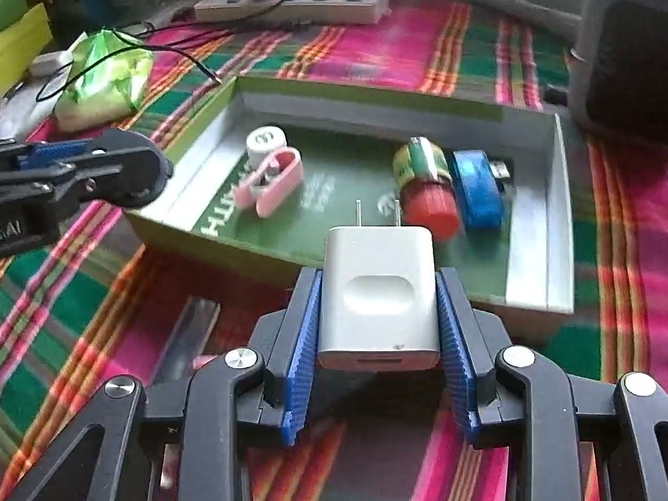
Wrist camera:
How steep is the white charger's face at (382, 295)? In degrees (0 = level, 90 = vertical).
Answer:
7°
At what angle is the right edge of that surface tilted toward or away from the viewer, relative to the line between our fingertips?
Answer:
2° away
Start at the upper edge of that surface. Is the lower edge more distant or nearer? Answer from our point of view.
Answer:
Nearer
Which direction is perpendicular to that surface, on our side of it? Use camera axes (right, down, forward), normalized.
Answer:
x=-0.05, y=-0.49, z=-0.87
